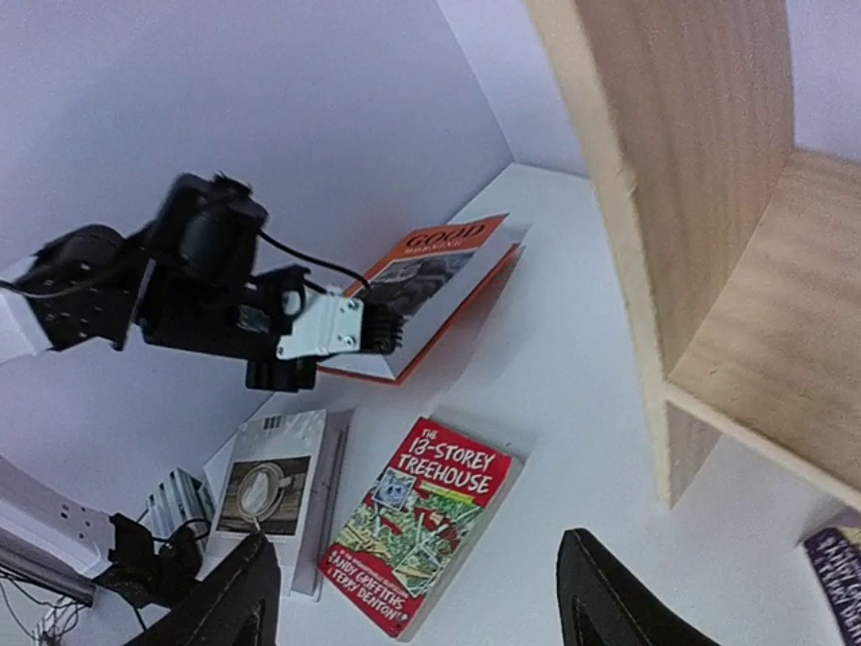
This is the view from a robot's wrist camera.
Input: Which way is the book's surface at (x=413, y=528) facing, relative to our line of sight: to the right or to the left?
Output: left
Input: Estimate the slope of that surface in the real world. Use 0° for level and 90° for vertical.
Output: 3°
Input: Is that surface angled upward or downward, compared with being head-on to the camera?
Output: up
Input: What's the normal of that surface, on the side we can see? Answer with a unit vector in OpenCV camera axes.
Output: [-0.48, -0.61, -0.63]
